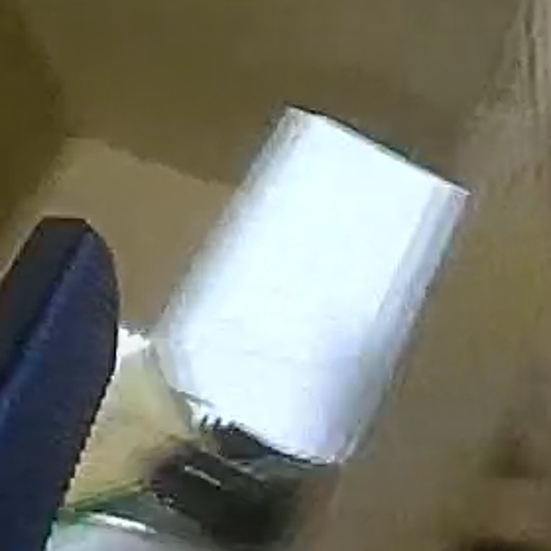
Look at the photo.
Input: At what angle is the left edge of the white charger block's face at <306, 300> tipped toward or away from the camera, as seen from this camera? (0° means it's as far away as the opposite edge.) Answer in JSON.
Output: {"direction": "away", "degrees": 19}
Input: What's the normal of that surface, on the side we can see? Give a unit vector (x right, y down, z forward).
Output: x=-0.35, y=-0.20, z=-0.92
